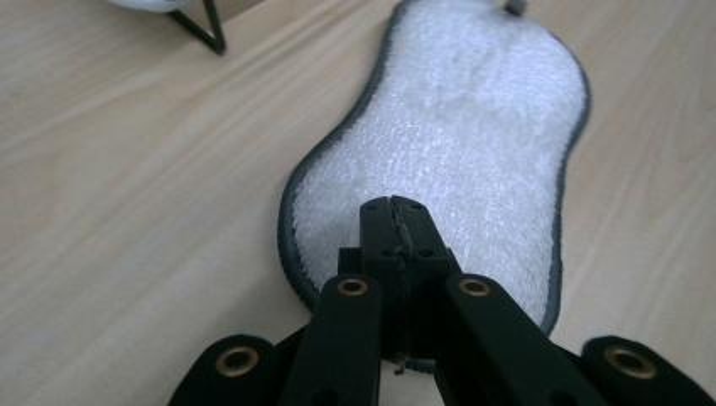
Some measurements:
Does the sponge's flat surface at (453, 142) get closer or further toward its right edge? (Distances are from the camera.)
further

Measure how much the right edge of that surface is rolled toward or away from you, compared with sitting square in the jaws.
away by 6 degrees

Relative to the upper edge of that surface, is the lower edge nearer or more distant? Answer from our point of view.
nearer

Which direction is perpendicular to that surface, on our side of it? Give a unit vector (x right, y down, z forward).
[0.10, -0.41, -0.91]

